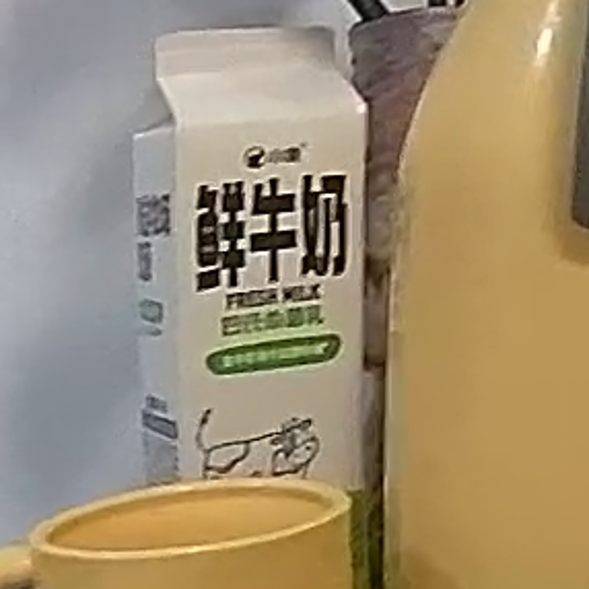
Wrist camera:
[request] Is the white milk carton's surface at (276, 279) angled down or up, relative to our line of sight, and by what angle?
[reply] 2 degrees down
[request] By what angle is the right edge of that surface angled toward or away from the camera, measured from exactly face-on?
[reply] 15 degrees away
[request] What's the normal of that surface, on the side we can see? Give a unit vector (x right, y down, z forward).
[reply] [0.27, 0.04, -0.96]
